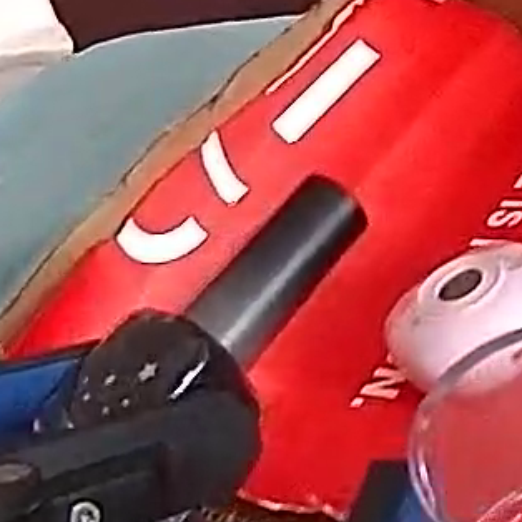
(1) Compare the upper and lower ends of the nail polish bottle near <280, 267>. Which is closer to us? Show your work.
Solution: Ends: upper <348, 191>; lower <212, 345>
Axis, lower to upper (right, down, forward): x=0.63, y=-0.69, z=0.35
Result: lower
